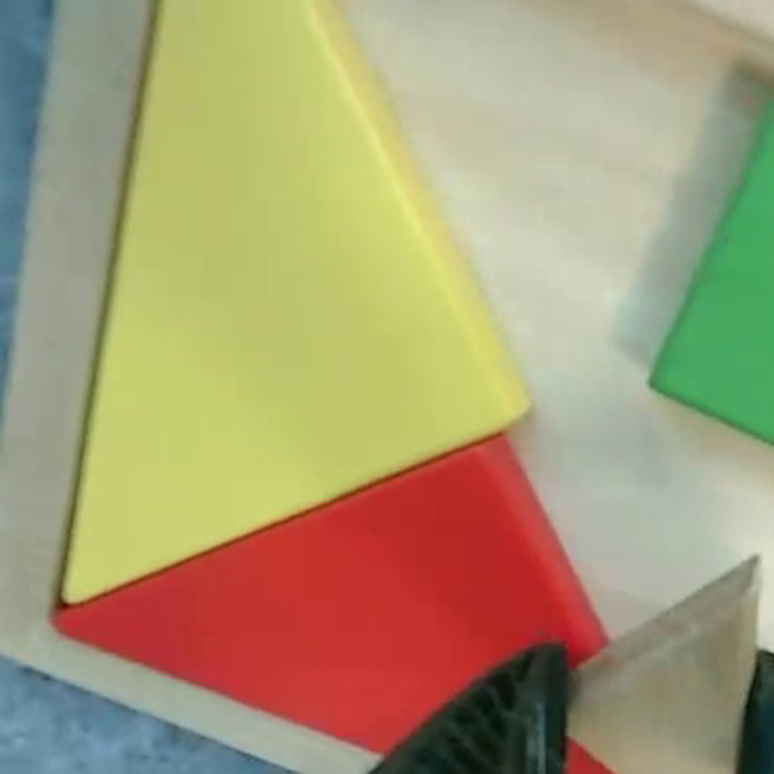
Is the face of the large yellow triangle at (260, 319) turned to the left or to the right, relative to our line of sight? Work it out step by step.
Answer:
Normal (right, down, forward): (-0.39, 0.22, -0.89)
Result: to the left
